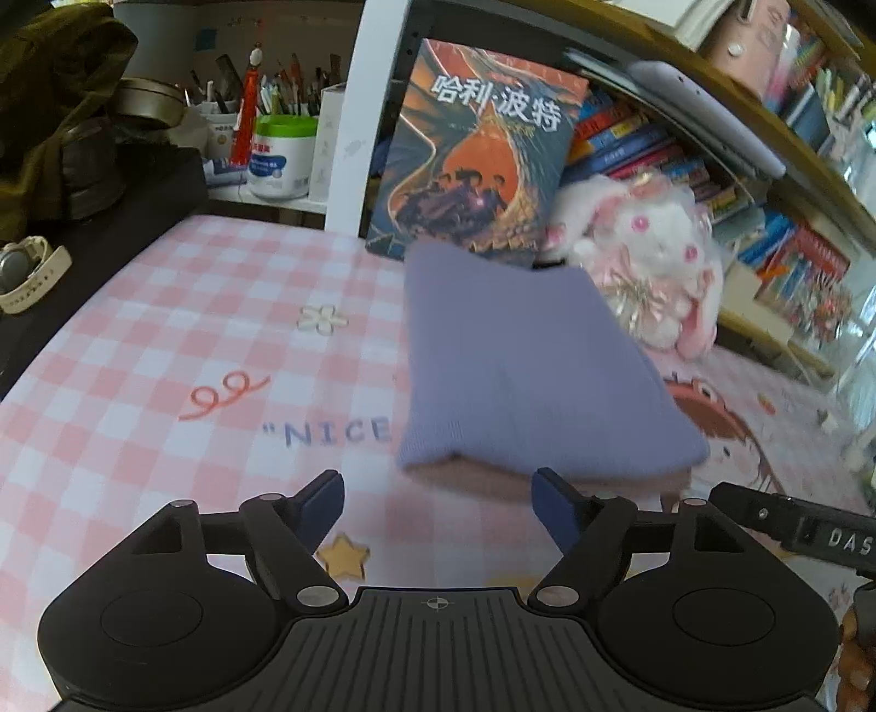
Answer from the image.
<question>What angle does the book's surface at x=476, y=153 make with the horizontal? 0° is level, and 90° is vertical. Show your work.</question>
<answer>Normal (right, down, forward): [-0.18, 0.36, -0.92]
Up: [0.25, -0.74, -0.62]
Result: 75 degrees</answer>
